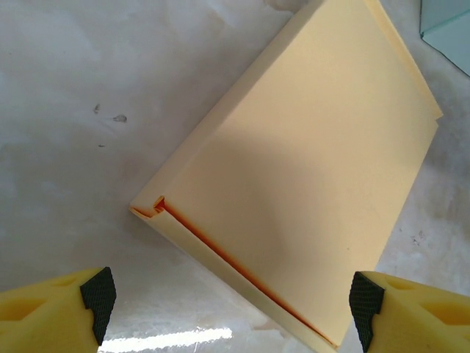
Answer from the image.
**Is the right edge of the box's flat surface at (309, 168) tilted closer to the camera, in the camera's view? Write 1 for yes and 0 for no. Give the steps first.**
Normal (right, down, forward): [0.51, -0.05, -0.86]
Result: 0

